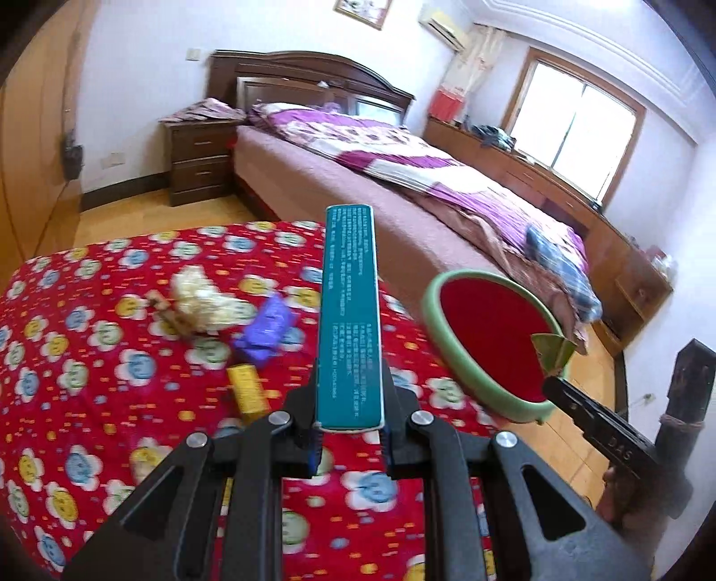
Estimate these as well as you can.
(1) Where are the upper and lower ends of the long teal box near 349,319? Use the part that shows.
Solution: 349,204 and 349,433
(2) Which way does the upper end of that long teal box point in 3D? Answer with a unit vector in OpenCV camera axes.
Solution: (-0.01, -0.88, 0.48)
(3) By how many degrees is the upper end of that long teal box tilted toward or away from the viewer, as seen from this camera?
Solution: 27° away from the viewer
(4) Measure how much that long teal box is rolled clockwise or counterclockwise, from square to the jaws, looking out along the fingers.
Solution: 1° counterclockwise
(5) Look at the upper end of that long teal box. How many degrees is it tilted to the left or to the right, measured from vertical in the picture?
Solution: 0°
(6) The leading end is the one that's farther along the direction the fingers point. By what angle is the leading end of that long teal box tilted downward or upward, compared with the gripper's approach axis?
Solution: 47° upward
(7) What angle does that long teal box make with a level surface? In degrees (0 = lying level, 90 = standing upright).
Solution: 20°
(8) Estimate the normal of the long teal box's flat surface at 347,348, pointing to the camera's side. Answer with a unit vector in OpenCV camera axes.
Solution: (-0.03, -0.47, -0.88)
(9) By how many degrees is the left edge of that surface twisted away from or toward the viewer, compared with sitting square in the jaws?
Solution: 3° away from the viewer
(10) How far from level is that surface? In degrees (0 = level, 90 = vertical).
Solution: 26°
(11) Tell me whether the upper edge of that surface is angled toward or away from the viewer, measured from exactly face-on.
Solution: away from the viewer
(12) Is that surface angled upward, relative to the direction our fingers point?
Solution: yes
